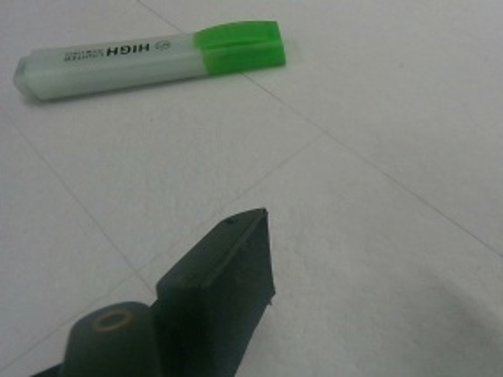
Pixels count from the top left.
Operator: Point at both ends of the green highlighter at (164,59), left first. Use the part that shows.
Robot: (12,79) and (283,42)
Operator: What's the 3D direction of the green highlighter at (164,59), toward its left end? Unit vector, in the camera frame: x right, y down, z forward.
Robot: [-0.97, 0.22, 0.09]
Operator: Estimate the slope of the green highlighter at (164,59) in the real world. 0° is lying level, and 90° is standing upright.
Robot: 1 degree
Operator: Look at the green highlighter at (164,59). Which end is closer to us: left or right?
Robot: right
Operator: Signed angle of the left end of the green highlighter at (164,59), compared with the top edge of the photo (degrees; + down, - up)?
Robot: 8
